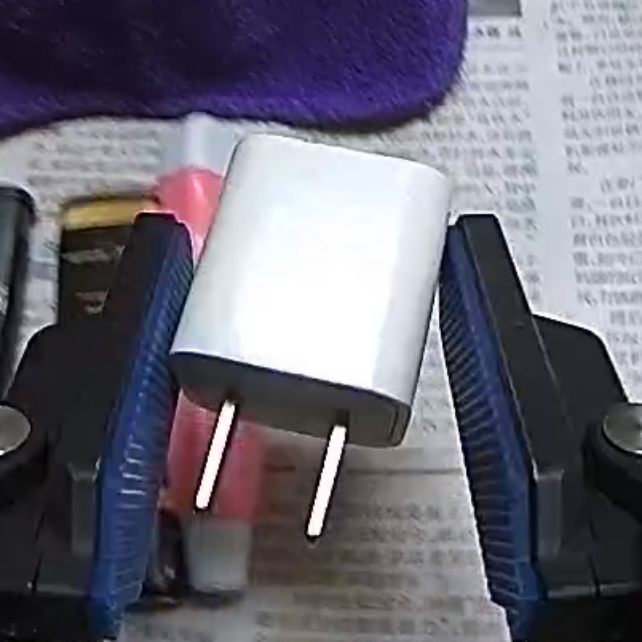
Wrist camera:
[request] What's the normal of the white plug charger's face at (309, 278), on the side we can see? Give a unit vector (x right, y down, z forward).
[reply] x=-0.01, y=-0.29, z=-0.96
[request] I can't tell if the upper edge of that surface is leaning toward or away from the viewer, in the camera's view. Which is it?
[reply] away
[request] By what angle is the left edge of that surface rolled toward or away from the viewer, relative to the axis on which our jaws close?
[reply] away by 1 degree
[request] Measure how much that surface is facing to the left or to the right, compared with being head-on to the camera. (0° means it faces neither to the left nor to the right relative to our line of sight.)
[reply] left by 1 degree
